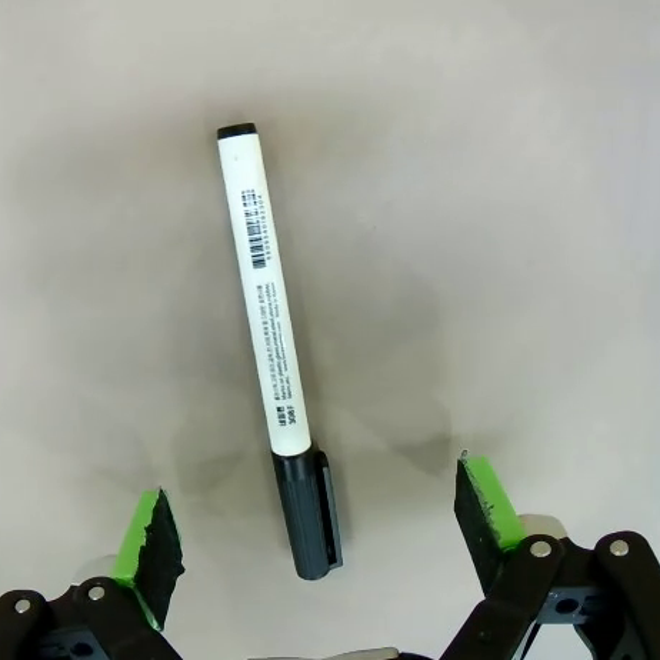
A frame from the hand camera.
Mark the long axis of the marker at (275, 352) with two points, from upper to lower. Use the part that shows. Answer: (232, 125) and (319, 578)
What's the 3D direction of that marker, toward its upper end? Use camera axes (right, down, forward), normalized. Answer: x=-0.15, y=-0.95, z=-0.29
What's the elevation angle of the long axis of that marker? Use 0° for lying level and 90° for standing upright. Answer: 3 degrees.
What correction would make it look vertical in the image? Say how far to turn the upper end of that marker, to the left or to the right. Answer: Turn it 11 degrees to the right.
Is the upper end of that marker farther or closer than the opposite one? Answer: Closer.
